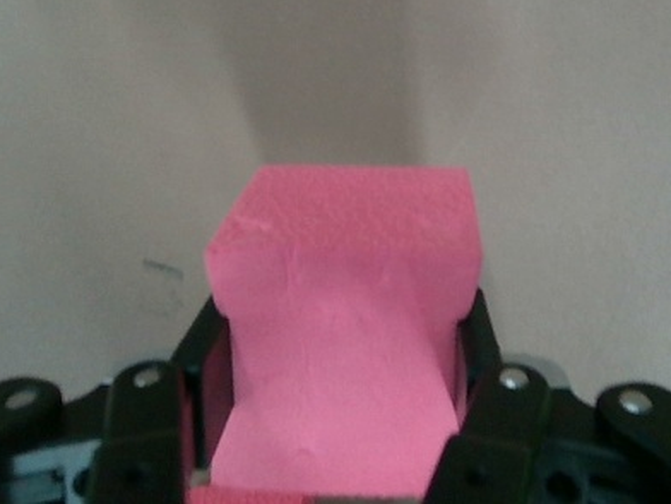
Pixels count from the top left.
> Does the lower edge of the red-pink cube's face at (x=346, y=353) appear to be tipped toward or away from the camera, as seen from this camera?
away
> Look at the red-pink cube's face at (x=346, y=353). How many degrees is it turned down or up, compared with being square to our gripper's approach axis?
7 deg down
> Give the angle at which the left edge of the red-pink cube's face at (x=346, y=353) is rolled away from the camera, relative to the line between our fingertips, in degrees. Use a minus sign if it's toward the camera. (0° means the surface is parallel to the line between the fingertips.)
0
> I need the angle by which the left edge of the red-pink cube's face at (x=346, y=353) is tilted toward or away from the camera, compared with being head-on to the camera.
4 deg away
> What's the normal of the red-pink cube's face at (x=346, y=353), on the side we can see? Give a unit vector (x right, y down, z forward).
x=-0.07, y=0.42, z=-0.91
